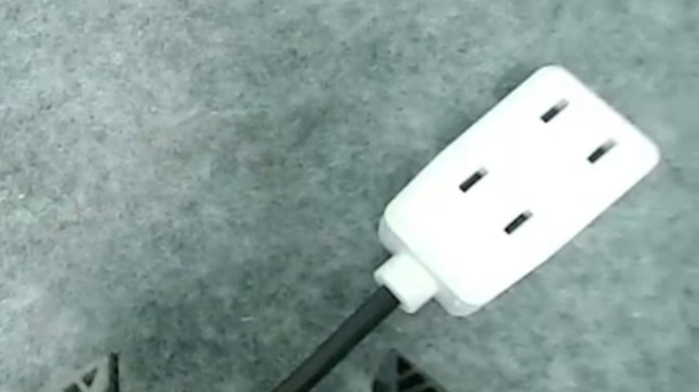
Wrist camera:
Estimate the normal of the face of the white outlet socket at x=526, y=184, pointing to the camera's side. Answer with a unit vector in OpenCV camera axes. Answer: [0.00, -0.31, -0.95]
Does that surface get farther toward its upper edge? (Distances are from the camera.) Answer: Yes
